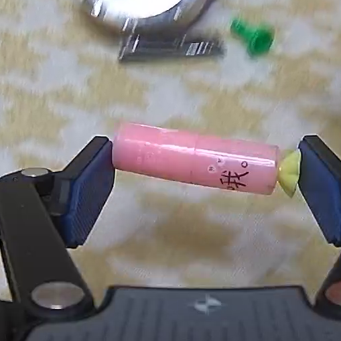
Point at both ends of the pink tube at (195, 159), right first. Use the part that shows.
(278, 174) and (113, 142)
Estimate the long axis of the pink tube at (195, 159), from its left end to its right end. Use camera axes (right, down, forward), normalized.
(0.98, 0.20, -0.09)
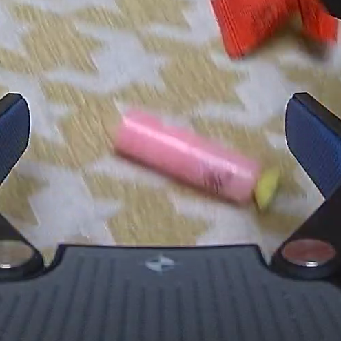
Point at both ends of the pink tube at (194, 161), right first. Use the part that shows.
(274, 195) and (115, 124)
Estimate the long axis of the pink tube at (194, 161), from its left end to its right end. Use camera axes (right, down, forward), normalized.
(0.90, 0.43, -0.06)
